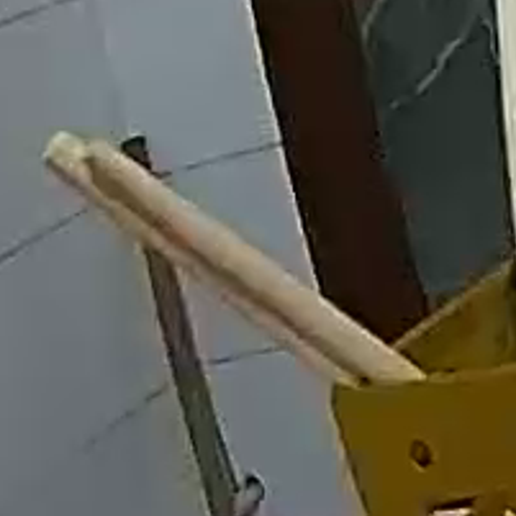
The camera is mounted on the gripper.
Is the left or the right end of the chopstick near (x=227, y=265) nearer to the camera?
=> Left
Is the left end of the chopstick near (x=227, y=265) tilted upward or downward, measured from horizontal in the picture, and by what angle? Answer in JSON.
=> {"direction": "up", "degrees": 36}
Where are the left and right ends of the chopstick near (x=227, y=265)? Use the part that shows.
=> (x=53, y=134) and (x=406, y=393)
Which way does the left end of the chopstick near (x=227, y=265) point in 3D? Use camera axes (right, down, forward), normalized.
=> [-0.80, -0.56, -0.21]
